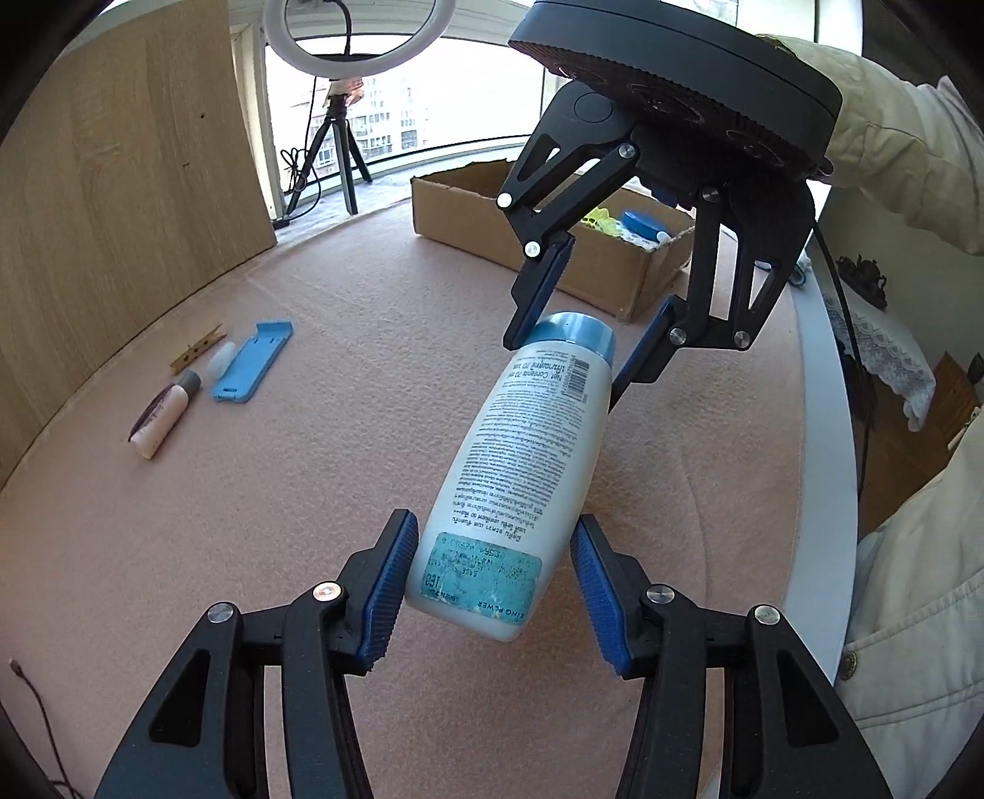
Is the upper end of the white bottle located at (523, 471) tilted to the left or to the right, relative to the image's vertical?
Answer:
right
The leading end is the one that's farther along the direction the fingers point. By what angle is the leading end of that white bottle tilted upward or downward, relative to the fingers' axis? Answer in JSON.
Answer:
{"direction": "up", "degrees": 38}
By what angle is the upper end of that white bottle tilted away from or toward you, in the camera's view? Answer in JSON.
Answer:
{"direction": "away", "degrees": 36}
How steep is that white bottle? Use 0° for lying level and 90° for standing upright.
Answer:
3°
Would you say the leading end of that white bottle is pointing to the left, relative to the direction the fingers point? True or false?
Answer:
false
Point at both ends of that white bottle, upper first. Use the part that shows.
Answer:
(585, 314) and (455, 626)
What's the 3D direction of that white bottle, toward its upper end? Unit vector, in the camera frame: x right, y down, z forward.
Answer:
x=0.38, y=-0.71, z=0.60
